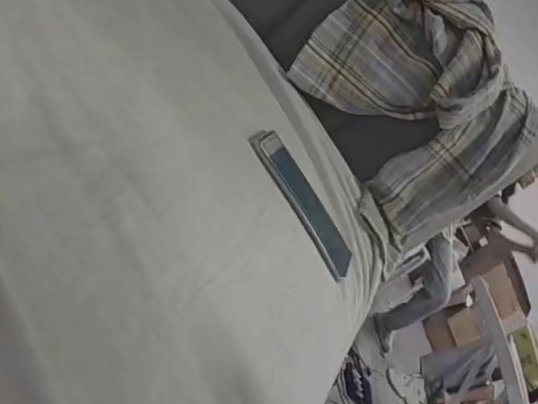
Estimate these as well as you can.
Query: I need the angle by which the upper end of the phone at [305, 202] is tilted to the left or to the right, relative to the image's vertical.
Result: 32° left
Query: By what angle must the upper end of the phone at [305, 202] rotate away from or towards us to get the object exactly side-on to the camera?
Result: Turn it 7° away from us
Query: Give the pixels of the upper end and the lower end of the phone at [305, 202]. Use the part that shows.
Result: [258, 132] and [348, 276]
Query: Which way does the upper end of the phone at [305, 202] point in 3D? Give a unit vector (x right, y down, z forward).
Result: (-0.55, -0.83, -0.08)
